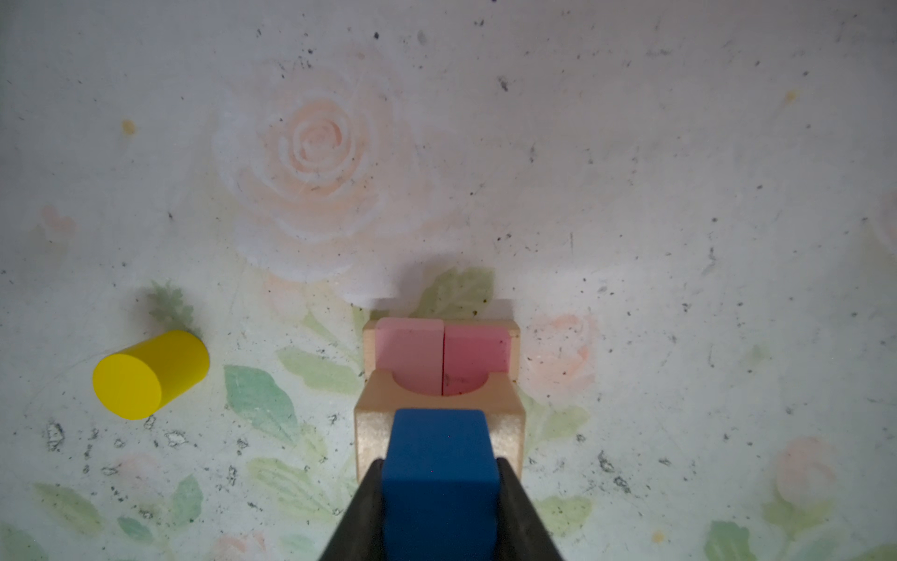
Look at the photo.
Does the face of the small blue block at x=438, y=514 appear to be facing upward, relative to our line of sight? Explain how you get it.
Normal (right, down, forward): x=0.02, y=0.08, z=-1.00
Result: No
